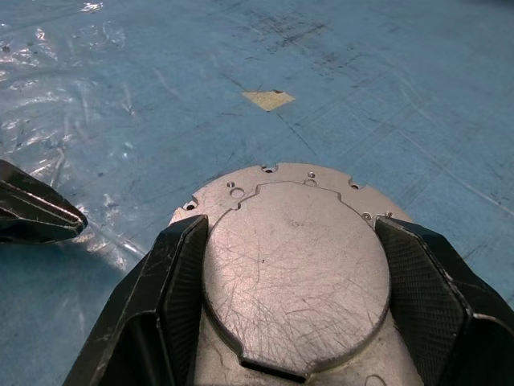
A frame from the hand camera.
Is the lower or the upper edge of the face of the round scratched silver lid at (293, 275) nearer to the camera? Lower.
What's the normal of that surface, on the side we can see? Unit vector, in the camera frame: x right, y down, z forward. x=0.01, y=-0.68, z=-0.73
